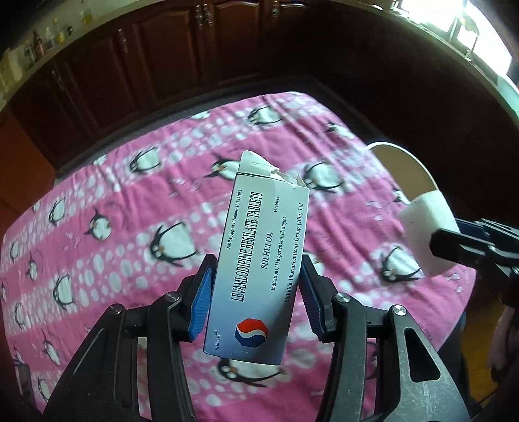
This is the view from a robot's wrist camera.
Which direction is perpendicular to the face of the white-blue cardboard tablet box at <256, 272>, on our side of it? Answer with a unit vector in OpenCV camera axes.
(0.08, -0.25, -0.96)
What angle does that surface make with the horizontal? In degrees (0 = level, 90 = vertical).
12°
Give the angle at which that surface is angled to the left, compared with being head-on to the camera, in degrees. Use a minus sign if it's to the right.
-4
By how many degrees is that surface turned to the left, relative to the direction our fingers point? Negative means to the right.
-4
